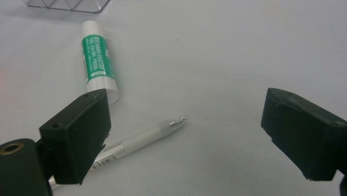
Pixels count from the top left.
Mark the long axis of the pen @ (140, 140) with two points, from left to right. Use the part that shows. (86, 165) and (187, 118)
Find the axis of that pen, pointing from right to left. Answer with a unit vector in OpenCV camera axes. x=-0.90, y=0.41, z=-0.14
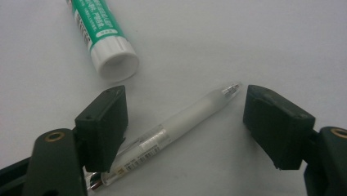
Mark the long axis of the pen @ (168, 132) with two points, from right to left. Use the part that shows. (240, 82) and (86, 188)
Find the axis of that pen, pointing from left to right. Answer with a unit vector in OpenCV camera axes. x=0.82, y=-0.53, z=0.20
